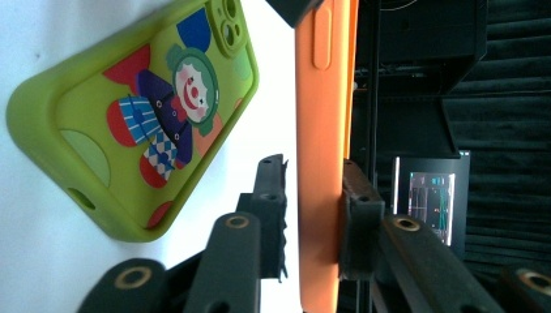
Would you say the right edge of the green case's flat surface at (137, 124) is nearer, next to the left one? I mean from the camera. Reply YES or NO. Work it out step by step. Normal (right, down, forward): x=0.94, y=0.03, z=-0.33
Result: NO
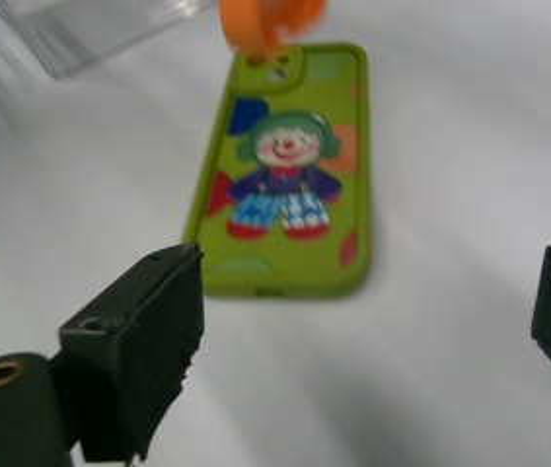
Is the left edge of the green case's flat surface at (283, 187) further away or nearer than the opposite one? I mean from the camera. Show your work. Normal (right, down, forward): x=-0.18, y=-0.56, z=-0.81
Result: further away
